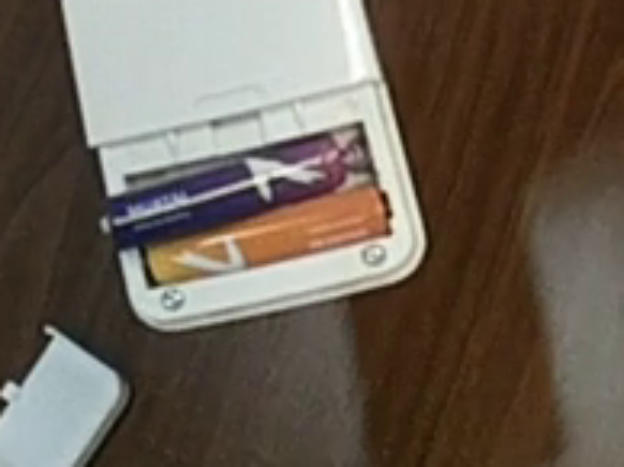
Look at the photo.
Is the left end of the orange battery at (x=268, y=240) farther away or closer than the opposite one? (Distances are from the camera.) farther away
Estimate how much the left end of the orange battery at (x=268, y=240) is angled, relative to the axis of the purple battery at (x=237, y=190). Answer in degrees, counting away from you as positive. 0
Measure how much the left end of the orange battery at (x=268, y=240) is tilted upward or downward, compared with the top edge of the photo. down by 16°
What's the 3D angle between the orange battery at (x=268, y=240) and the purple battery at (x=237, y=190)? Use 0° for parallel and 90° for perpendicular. 1°
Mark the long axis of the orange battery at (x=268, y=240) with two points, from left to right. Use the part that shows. (x=149, y=271) and (x=385, y=205)
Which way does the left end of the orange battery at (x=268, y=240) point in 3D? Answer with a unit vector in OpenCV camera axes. [-0.95, 0.28, 0.12]
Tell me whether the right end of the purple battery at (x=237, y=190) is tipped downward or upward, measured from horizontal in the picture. up
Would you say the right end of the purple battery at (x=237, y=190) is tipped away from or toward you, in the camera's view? toward
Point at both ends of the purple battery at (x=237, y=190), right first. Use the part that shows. (x=365, y=148) and (x=107, y=227)
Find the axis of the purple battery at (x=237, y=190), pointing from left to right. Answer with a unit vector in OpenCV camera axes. [0.95, -0.30, -0.11]
